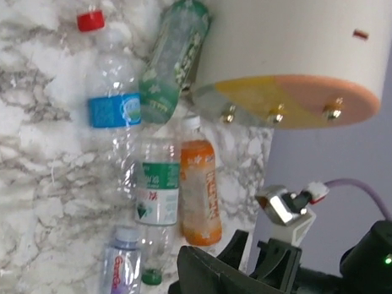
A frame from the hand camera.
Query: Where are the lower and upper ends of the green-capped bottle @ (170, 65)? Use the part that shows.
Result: (149, 123) and (194, 0)
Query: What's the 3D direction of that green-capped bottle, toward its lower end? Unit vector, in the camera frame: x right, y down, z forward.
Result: [-0.28, 0.88, -0.38]
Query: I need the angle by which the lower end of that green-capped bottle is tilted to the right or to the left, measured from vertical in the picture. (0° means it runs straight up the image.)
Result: 20° left
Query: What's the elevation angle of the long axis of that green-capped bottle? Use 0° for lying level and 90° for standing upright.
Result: 2°
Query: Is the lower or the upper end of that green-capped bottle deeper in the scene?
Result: upper
